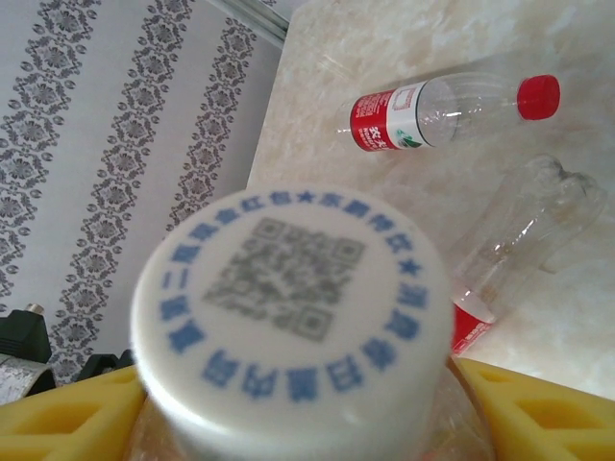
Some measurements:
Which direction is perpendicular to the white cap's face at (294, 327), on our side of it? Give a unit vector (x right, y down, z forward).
[-0.02, -0.66, -0.75]
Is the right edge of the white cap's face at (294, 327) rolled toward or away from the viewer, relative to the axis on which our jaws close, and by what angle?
Toward by 1°.
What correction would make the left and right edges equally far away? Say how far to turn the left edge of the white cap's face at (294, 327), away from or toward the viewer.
Turn it toward the viewer by 3°.
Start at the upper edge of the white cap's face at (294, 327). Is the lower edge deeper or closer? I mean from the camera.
Closer.
